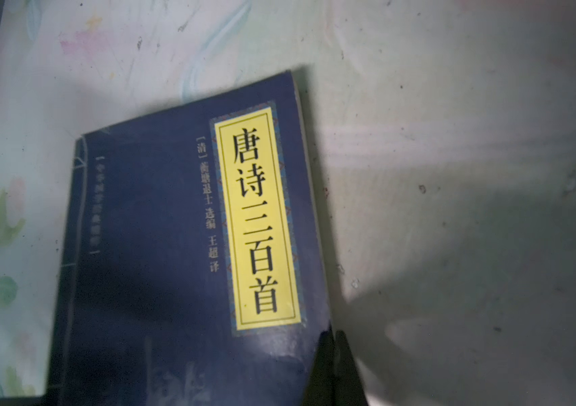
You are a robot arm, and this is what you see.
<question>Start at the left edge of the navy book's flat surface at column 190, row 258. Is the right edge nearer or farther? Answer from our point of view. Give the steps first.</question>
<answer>Normal (right, down, forward): x=-0.40, y=-0.15, z=-0.91
Result: Nearer.</answer>
